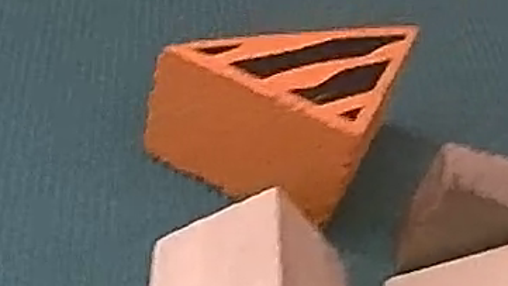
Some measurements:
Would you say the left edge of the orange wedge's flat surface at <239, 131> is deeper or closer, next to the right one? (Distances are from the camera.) Deeper
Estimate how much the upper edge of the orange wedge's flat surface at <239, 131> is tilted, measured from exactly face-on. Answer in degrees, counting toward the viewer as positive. 36
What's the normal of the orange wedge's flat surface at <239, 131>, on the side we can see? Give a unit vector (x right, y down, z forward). (-0.42, 0.54, -0.73)
